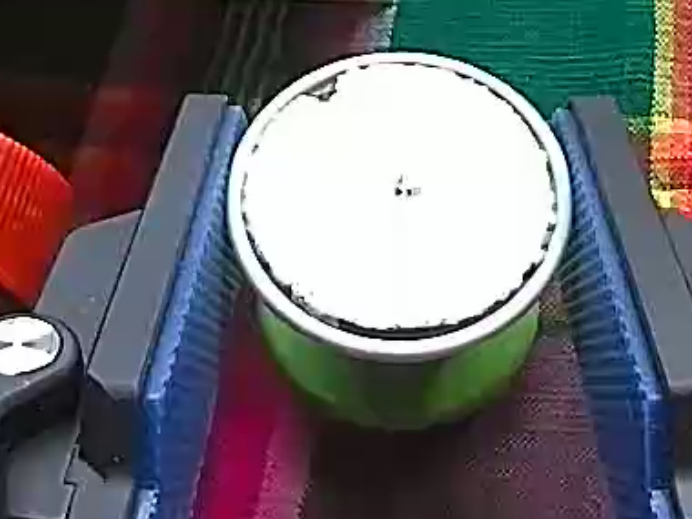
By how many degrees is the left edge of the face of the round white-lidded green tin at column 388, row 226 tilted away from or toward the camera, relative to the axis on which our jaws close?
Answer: away from the camera by 3 degrees
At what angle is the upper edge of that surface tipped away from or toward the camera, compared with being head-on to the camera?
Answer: away from the camera by 24 degrees
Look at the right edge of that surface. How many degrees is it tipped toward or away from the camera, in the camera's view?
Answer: toward the camera by 3 degrees
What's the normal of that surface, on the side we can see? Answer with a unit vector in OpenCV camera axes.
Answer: x=-0.08, y=-0.38, z=-0.92
